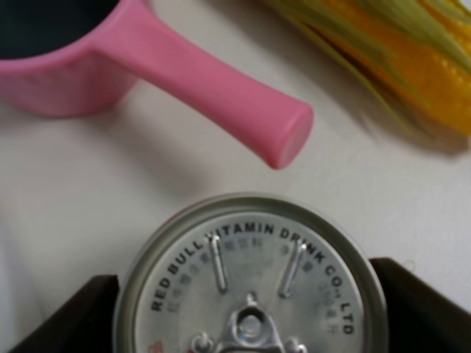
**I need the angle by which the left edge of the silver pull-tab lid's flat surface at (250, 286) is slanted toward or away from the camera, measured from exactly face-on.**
toward the camera by 4°

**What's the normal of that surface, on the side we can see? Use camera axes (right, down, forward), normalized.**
x=0.03, y=-0.20, z=-0.98

